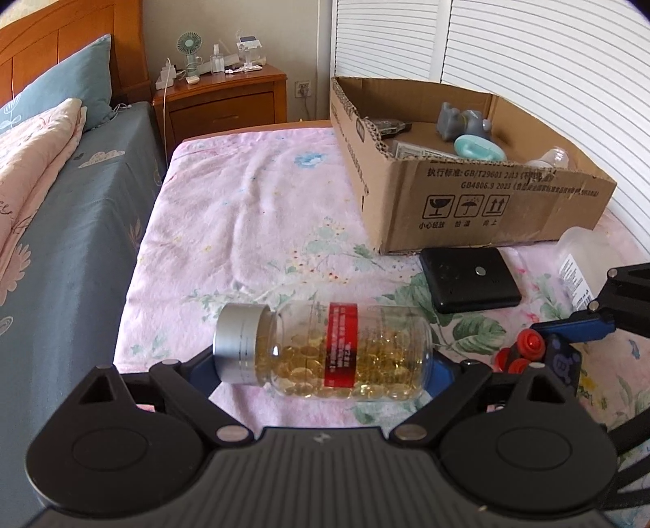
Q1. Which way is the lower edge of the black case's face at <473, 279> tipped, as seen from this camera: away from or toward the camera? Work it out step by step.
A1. Normal (right, down, forward): x=0.01, y=-0.67, z=-0.74
Result: toward the camera

